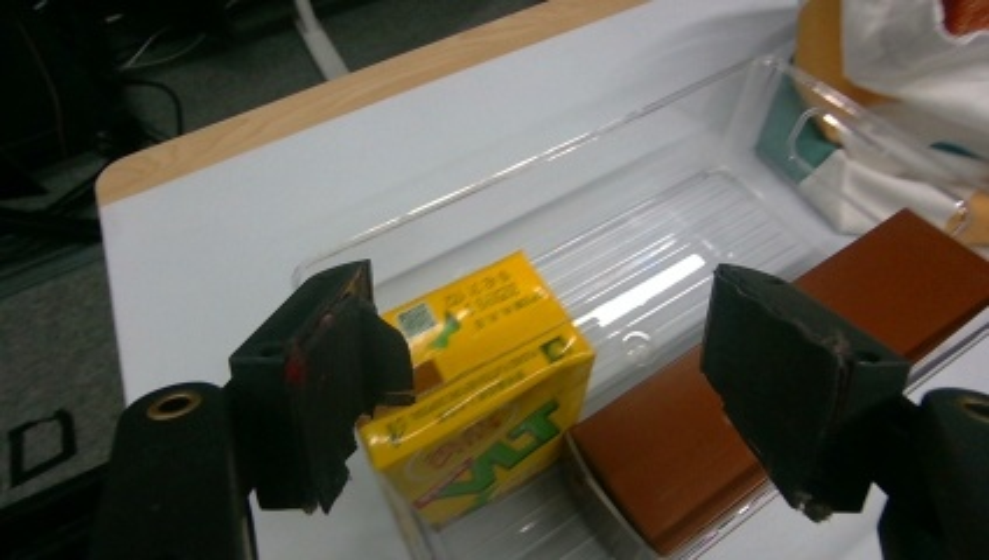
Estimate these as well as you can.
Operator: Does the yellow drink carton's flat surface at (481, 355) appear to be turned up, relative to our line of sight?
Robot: yes
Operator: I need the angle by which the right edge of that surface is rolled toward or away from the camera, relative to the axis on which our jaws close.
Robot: toward by 2 deg
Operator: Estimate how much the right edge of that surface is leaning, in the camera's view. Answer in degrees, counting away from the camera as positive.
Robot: -3
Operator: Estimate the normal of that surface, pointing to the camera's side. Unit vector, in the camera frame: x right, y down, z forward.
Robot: (-0.03, -0.54, -0.84)
